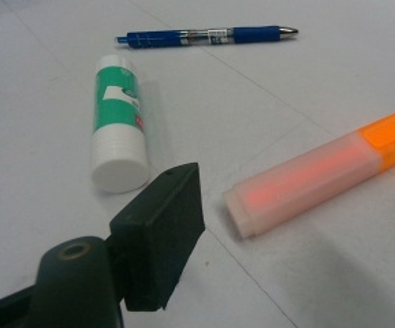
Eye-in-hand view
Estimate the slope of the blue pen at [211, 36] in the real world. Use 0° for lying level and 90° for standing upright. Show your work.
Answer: Ends: right [297, 32]; left [116, 41]
Axis, left to right (right, down, forward): [0.98, -0.07, -0.20]
Up: [-0.21, -0.62, -0.76]
Result: 0°.
